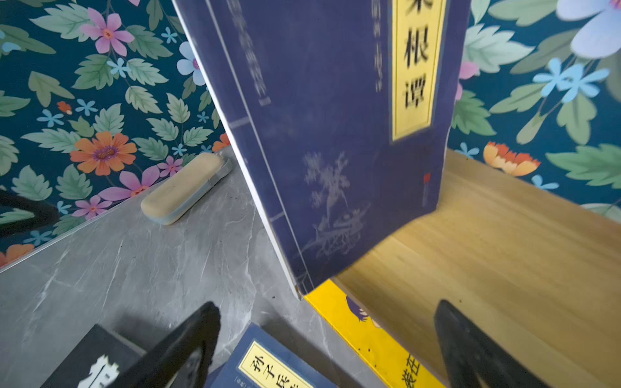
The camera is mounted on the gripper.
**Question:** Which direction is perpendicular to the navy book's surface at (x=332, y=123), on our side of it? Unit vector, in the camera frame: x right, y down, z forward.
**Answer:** x=0.41, y=0.45, z=-0.79

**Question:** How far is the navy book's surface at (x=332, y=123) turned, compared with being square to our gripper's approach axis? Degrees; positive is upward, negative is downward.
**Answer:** -2

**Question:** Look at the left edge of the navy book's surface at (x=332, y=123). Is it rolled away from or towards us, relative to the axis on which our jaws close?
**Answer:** towards

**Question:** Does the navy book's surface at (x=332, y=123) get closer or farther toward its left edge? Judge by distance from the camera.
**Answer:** closer

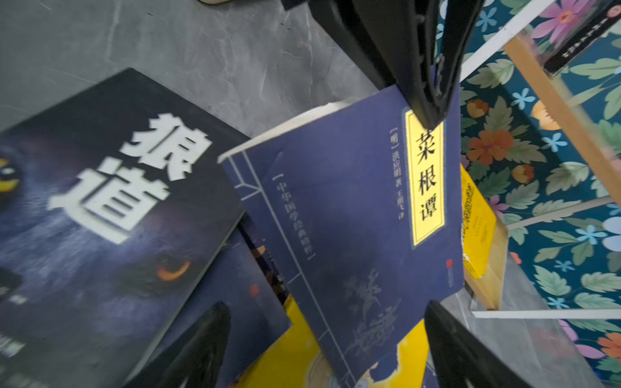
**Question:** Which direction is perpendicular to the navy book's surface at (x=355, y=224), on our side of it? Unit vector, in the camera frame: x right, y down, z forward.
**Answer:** x=0.44, y=0.31, z=-0.84

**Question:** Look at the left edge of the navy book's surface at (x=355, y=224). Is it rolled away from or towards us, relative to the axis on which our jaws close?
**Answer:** towards

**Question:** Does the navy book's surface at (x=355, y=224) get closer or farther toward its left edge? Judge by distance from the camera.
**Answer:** closer

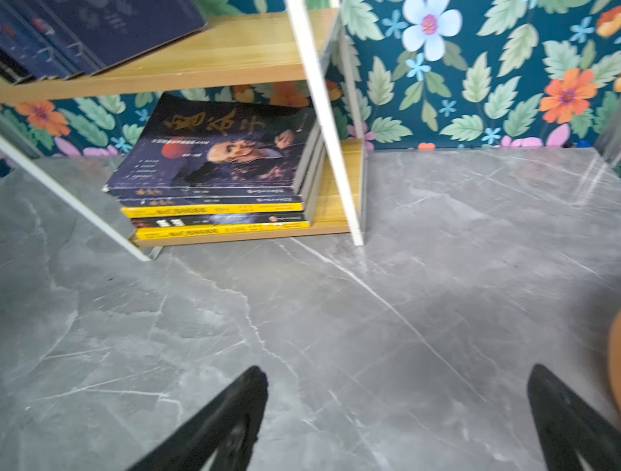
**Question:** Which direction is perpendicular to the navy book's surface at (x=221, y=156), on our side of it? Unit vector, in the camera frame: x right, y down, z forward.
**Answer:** x=-0.26, y=-0.57, z=-0.78

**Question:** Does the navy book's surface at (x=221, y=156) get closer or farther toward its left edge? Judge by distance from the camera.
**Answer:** farther

